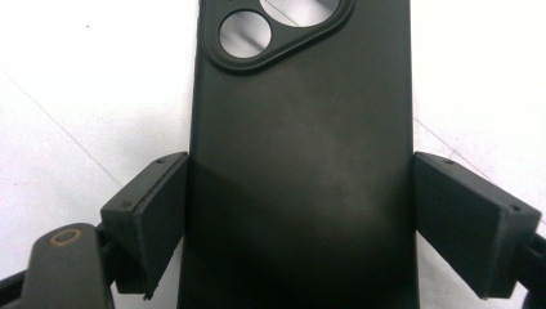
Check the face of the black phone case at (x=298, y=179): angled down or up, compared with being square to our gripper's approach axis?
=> up
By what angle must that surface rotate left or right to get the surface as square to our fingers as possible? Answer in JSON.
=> {"turn": "right", "degrees": 1}
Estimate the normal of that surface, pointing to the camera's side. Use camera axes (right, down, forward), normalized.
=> [-0.01, -0.10, -1.00]
